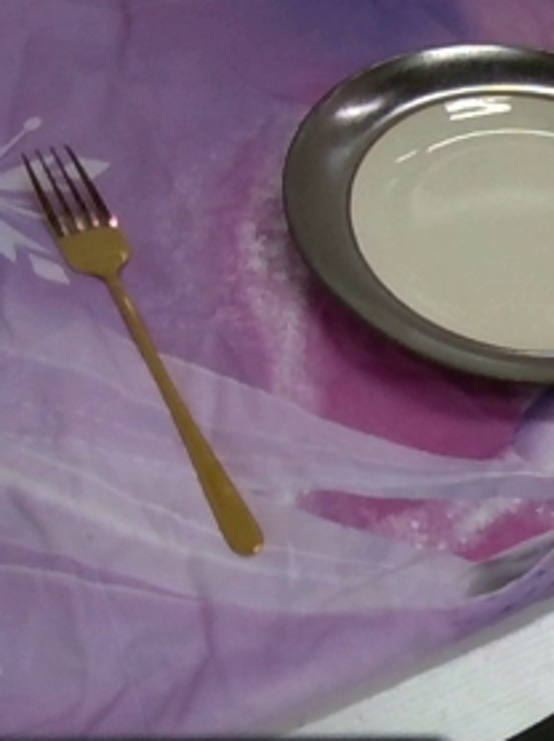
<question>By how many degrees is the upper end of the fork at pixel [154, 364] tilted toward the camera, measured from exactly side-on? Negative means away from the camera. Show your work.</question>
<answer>Ends: upper [43, 151]; lower [252, 554]
Axis, lower to upper (right, down, forward): [-0.36, -0.74, 0.57]
Result: -38</answer>
